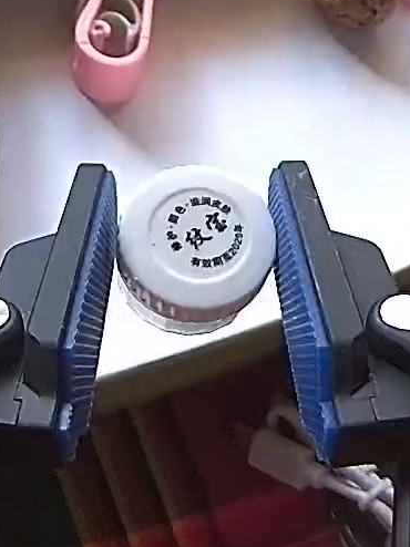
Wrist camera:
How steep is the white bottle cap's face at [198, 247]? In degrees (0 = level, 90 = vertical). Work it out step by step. Normal (right, down, forward): [0.10, -0.26, -0.96]
Up: [0.18, -0.40, -0.90]
Result: 10°
